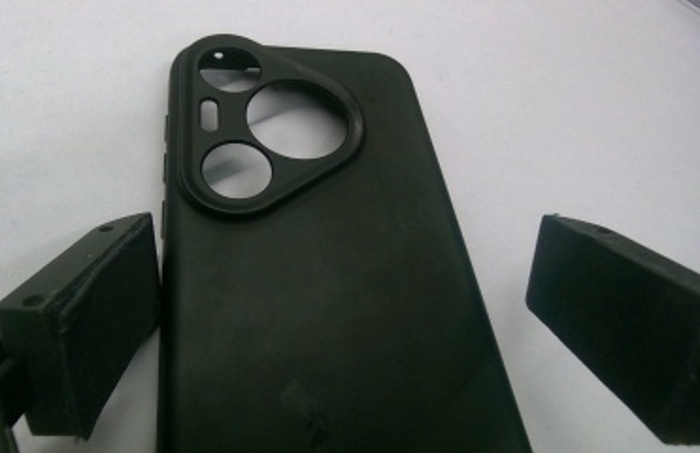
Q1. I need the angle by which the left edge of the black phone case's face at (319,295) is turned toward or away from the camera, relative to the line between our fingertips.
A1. Toward by 7°.

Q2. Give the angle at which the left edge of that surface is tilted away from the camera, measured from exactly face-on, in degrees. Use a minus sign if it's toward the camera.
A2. -10

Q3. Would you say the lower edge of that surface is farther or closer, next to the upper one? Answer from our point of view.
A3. Closer.

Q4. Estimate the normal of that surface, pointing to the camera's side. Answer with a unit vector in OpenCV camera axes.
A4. x=0.23, y=-0.43, z=-0.87

